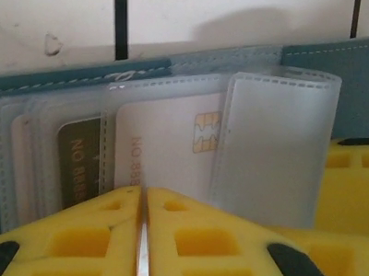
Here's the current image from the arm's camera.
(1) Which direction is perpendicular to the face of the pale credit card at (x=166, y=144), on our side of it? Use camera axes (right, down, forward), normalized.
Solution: x=0.48, y=0.35, z=-0.81
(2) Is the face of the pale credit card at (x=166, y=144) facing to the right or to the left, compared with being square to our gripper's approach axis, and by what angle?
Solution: Right by 23 degrees.
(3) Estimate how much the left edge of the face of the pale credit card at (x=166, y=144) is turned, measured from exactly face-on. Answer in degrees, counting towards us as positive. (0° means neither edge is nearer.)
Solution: 28
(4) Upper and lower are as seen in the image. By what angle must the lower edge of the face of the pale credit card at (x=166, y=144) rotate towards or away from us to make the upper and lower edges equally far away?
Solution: Turn it towards us by 24 degrees.
